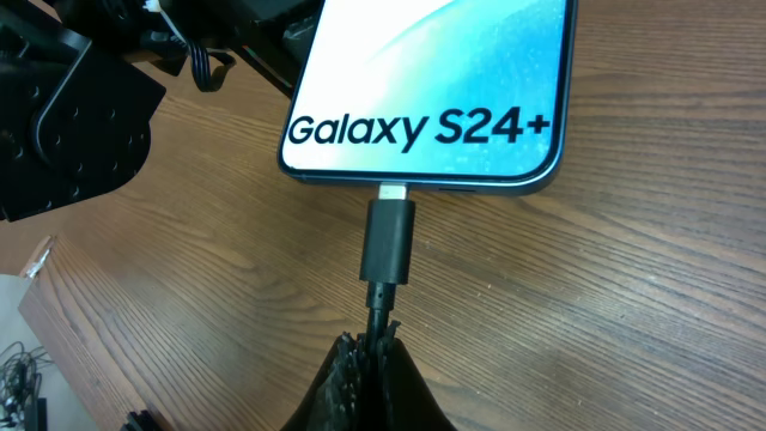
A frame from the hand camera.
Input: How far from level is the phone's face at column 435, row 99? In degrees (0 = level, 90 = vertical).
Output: 4 deg.
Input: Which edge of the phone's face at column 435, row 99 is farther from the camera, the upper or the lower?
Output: Upper.
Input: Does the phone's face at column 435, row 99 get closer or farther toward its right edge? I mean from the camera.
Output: Closer.
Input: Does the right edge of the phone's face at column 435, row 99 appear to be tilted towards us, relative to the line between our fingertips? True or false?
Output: True.
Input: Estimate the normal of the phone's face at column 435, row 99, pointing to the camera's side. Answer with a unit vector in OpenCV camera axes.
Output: x=-0.38, y=-0.29, z=-0.88
